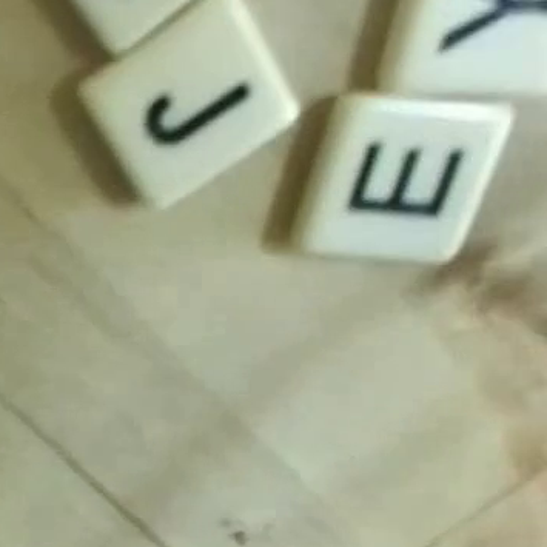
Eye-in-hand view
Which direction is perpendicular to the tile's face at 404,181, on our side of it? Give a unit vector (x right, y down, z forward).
[0.42, 0.21, -0.89]
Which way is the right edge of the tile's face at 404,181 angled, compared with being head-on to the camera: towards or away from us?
away from us
